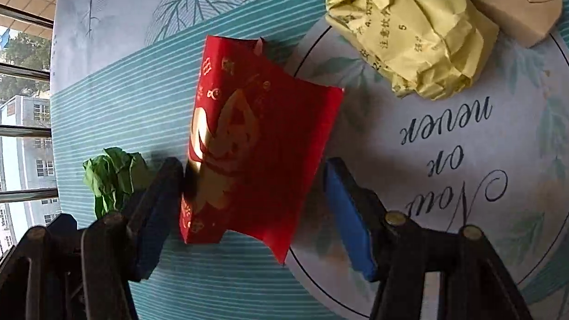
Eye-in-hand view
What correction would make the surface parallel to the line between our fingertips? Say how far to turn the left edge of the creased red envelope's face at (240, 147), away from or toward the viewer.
turn it away from the viewer by 31 deg
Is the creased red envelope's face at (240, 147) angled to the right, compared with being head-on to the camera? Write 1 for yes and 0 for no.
1
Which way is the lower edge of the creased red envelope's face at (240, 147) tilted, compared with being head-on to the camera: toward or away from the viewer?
away
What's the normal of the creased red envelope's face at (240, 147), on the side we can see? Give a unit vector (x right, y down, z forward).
[0.60, 0.34, -0.73]
